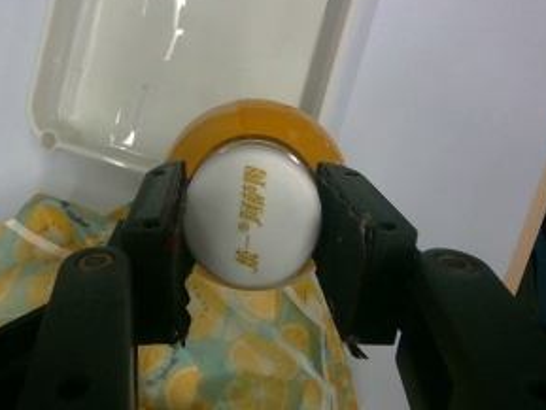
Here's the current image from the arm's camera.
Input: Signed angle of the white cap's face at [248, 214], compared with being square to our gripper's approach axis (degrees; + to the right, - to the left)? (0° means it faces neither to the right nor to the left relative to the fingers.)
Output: -7
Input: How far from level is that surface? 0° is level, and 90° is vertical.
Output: 6°.
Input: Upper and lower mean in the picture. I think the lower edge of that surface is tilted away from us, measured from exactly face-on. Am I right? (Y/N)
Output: Y
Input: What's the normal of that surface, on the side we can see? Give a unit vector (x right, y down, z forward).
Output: (0.02, 0.24, -0.97)
